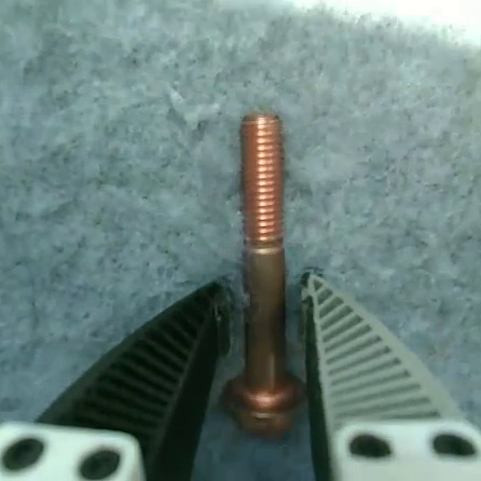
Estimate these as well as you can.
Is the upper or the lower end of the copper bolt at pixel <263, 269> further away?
Lower
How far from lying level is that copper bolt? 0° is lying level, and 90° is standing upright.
4 degrees
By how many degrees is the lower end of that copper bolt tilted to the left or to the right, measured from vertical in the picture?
Right by 1 degree
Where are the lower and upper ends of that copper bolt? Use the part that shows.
<266, 436> and <260, 113>
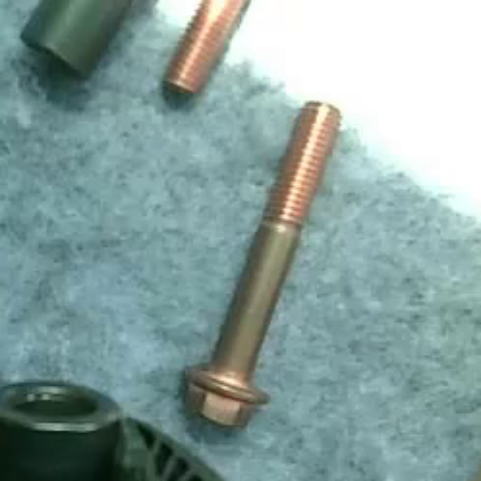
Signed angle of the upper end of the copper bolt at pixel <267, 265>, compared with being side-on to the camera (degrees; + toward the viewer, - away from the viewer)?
-3
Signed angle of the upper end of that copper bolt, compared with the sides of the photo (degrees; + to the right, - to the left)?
20
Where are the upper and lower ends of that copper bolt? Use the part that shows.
<325, 104> and <211, 421>
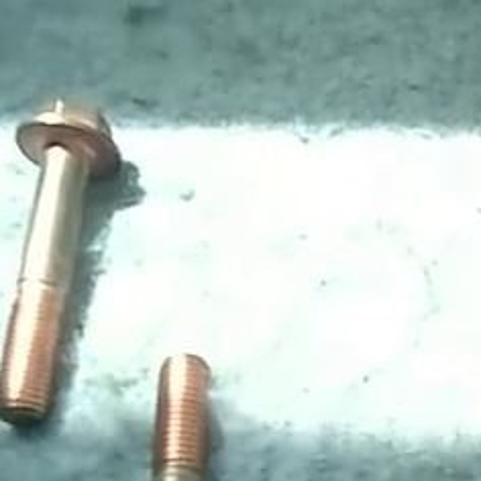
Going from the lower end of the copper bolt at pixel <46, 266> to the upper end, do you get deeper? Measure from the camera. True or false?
True
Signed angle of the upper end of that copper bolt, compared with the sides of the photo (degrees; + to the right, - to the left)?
12
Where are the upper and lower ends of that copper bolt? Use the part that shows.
<81, 105> and <14, 425>
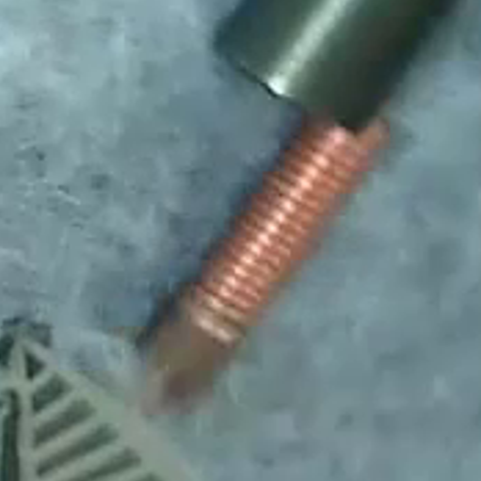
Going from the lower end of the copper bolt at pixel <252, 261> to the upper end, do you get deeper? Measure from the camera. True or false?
False
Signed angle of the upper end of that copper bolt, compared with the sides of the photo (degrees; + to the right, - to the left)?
37
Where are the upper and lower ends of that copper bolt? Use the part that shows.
<364, 110> and <145, 404>
